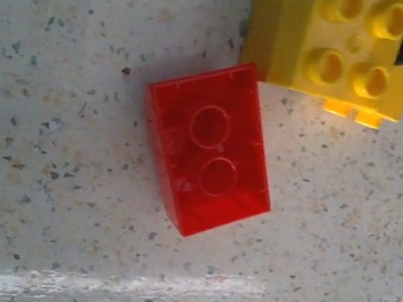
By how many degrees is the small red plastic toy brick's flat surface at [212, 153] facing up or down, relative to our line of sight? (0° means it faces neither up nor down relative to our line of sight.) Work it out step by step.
Normal (right, down, forward): x=0.34, y=0.21, z=-0.92
Result: 13 degrees down
